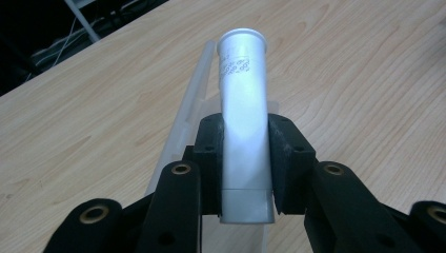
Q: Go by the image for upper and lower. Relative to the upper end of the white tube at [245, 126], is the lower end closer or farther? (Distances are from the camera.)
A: Closer.
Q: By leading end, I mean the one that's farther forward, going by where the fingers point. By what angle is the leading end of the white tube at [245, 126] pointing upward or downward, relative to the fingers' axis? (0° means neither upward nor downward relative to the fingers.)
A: 51 deg up.
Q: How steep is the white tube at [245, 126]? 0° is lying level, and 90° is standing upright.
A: 14 deg.
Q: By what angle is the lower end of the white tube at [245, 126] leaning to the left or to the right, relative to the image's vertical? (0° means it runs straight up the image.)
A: 1 deg right.
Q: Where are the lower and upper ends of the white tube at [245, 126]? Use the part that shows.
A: [247, 223] and [243, 28]
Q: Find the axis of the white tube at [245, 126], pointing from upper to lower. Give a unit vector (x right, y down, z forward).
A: (-0.02, 0.93, -0.36)
